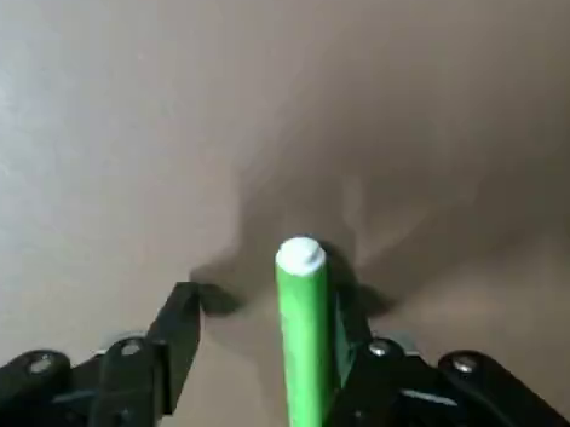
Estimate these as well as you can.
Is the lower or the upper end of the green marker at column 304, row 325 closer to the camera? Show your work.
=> Ends: upper column 298, row 237; lower column 310, row 426
Axis, lower to upper (right, down, forward): (-0.07, -0.88, -0.47)
Result: the upper end
